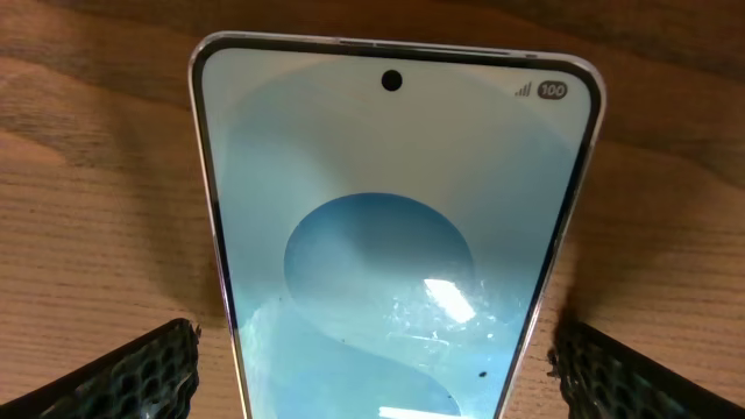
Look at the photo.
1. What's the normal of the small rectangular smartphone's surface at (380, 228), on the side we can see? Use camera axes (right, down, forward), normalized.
[-0.05, 0.43, -0.90]
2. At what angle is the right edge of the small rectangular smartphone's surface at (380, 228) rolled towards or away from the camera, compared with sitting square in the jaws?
2° towards
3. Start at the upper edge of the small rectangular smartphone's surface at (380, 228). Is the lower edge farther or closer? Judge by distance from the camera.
Farther
